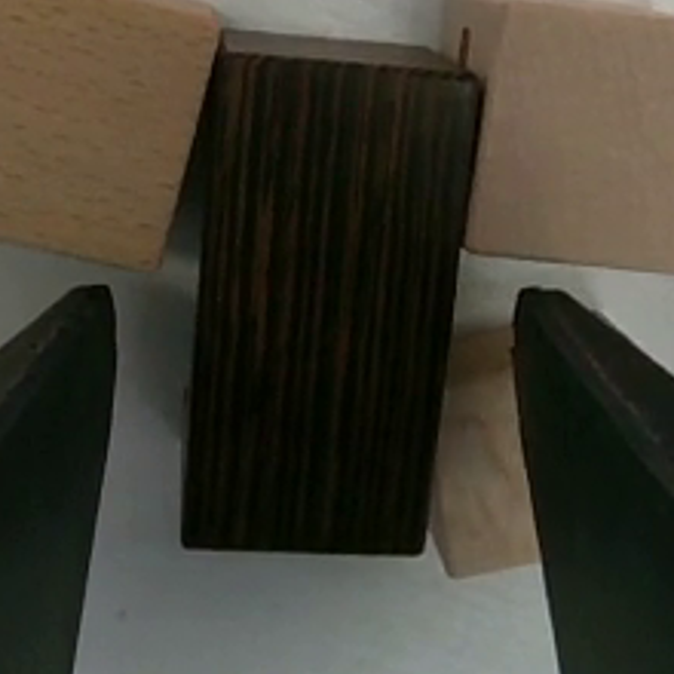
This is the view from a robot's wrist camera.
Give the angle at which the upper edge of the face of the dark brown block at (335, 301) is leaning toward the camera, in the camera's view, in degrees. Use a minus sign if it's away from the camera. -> 17
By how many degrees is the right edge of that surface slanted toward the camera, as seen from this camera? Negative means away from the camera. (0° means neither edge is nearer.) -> -7
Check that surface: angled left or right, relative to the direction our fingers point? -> Right.
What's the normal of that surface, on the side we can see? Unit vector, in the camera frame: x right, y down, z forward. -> (0.12, 0.31, -0.94)
